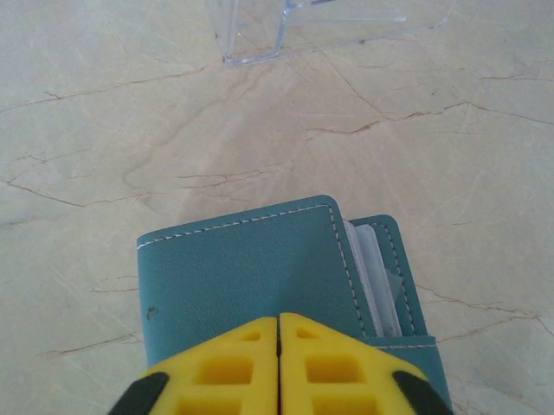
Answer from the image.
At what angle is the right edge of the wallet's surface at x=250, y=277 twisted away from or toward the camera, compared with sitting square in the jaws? 1° away from the camera.
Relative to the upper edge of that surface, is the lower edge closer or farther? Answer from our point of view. Closer.
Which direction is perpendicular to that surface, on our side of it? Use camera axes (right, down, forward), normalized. x=0.01, y=-0.34, z=-0.94
